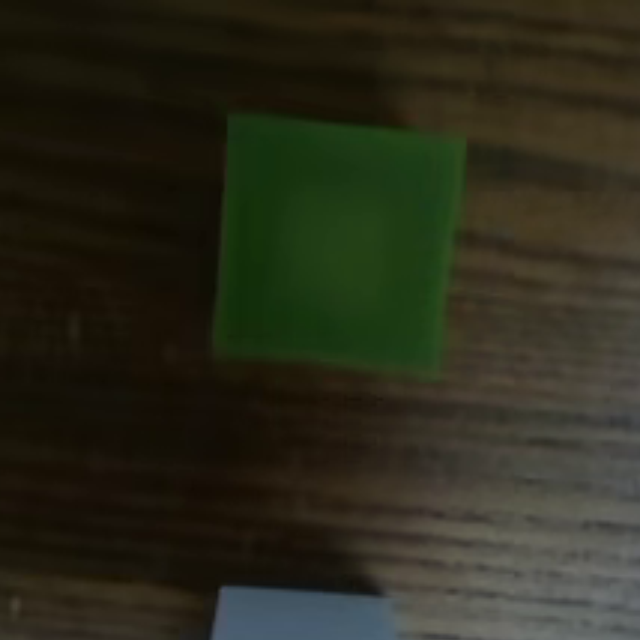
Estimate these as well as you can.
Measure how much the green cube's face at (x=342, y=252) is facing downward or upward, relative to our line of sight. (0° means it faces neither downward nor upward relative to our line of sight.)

downward by 3 degrees

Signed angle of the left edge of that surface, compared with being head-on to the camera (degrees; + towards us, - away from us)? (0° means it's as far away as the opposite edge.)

3

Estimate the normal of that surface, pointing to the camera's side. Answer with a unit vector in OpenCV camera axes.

x=0.04, y=0.12, z=-0.99

